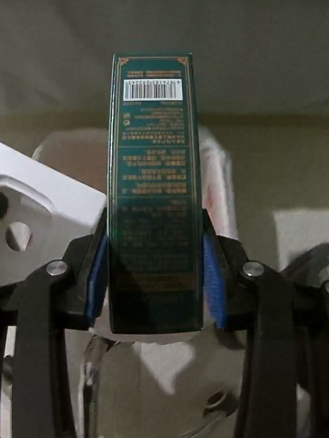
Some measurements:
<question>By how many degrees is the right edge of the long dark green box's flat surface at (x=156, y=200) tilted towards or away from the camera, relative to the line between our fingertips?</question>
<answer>1° away from the camera.</answer>
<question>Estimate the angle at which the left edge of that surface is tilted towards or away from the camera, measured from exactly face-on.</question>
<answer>1° towards the camera.</answer>
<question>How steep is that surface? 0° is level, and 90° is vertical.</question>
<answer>8°.</answer>
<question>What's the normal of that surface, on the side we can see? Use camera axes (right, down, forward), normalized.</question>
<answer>[0.05, -0.03, -1.00]</answer>
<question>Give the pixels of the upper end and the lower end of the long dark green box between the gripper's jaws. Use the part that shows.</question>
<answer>(x=155, y=53) and (x=156, y=334)</answer>
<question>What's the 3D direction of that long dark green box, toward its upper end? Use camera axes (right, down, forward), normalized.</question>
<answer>[-0.01, -1.00, 0.03]</answer>
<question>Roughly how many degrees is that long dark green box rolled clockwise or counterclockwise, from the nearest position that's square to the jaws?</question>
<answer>0°.</answer>
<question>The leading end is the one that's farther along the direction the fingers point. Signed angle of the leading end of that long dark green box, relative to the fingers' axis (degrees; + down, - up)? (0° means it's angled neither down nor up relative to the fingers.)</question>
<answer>-59</answer>
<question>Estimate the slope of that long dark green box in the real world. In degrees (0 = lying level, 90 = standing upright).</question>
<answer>5°.</answer>
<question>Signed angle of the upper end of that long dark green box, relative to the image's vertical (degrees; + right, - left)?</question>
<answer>0</answer>
